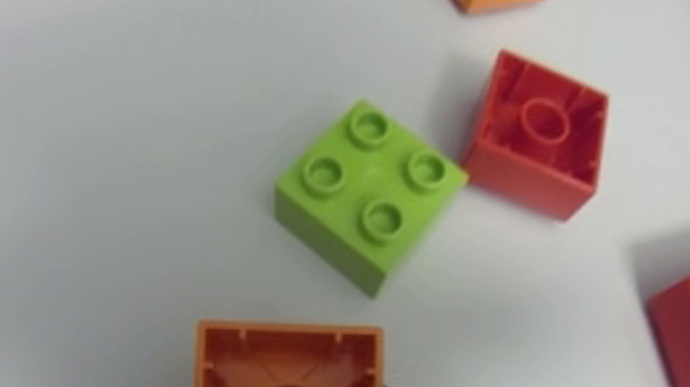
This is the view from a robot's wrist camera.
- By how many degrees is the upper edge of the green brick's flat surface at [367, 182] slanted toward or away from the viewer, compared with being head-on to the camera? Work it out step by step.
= Normal (right, down, forward): [0.09, -0.45, -0.89]
Result: 28° away
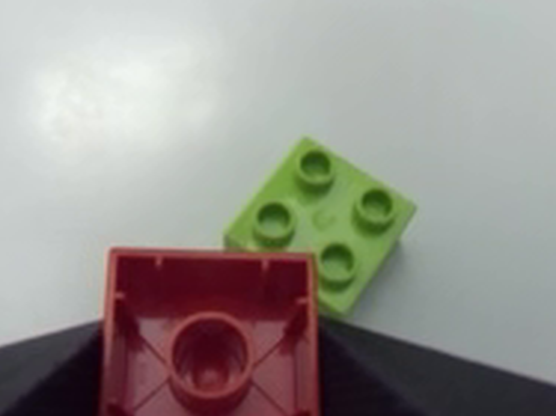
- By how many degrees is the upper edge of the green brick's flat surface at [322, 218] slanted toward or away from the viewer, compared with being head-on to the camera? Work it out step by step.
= Normal (right, down, forward): [0.05, -0.41, -0.91]
Result: 23° away
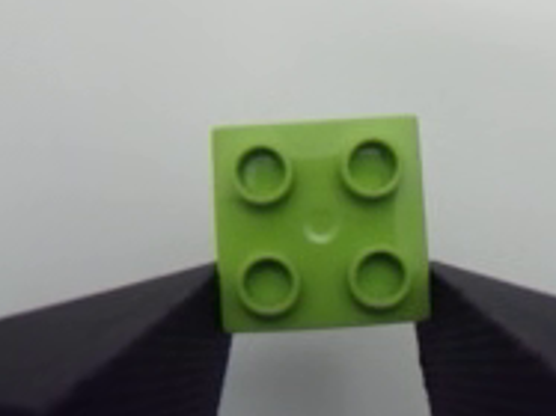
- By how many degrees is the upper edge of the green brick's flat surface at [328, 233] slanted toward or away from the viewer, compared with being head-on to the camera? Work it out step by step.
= Normal (right, down, forward): [-0.06, -0.08, -1.00]
Result: 2° away
